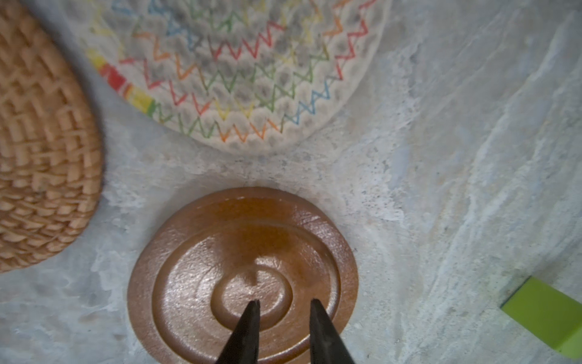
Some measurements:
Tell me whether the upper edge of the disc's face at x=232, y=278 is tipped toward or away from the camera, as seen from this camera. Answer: Toward the camera
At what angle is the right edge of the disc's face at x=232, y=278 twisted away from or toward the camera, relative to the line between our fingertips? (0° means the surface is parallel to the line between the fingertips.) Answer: 10° away from the camera
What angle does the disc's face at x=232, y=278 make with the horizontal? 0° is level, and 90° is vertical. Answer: 1°
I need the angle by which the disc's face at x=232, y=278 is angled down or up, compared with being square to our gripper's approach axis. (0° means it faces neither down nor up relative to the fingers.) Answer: 7° up
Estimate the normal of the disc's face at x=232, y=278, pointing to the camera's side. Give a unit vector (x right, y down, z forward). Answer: (0.20, 0.29, -0.93)
